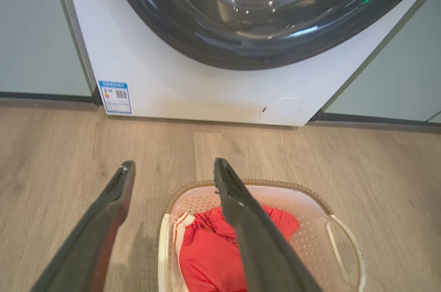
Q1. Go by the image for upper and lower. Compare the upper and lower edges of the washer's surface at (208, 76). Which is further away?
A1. The lower edge

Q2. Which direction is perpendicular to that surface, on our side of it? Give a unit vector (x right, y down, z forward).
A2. [0.10, 0.86, -0.51]

